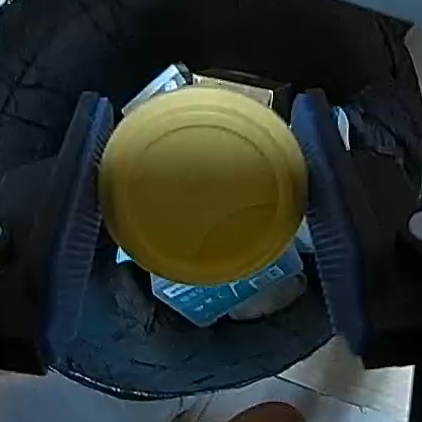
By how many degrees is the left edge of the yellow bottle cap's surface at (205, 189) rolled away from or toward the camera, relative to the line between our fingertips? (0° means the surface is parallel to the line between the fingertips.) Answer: 4° away
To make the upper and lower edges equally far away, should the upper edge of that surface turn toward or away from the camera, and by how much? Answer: Turn it 10° away from the camera
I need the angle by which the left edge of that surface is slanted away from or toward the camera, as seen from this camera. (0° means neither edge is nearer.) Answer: 4° away
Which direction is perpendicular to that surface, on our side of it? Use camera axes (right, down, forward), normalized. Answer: x=-0.05, y=0.21, z=-0.98
